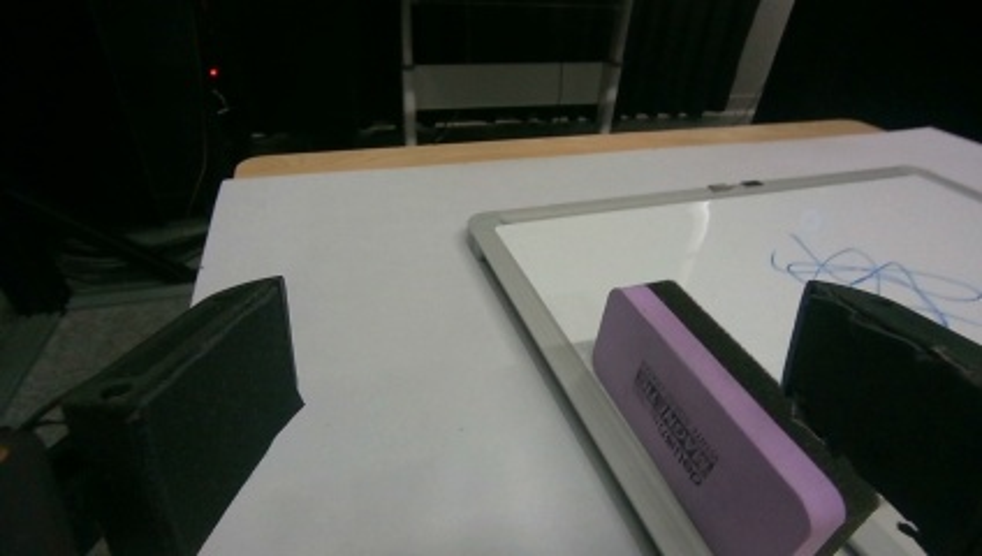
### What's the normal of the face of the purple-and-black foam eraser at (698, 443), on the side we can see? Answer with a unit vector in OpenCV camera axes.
[-0.94, 0.10, -0.33]

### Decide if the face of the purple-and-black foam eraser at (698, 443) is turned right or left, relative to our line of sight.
Left.

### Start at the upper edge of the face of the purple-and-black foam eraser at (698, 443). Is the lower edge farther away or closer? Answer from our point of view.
Farther away.

